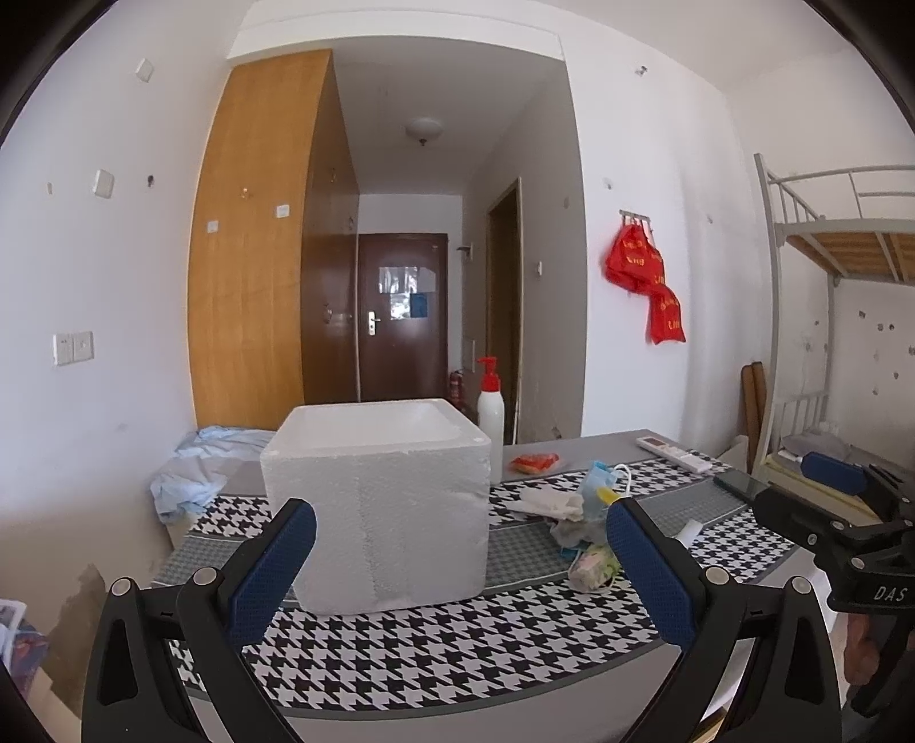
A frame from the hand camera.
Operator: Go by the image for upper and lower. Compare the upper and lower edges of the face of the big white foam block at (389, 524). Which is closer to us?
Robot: The upper edge
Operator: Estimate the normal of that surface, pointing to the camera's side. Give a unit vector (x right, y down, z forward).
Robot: (0.28, 0.13, -0.95)
